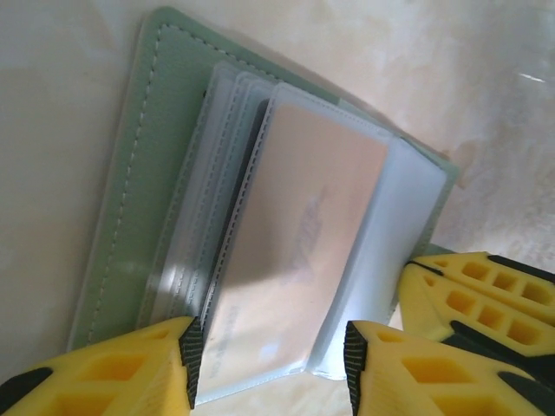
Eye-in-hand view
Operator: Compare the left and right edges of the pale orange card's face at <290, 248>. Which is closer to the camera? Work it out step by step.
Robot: Normal (right, down, forward): x=0.62, y=0.32, z=-0.72
Result: left
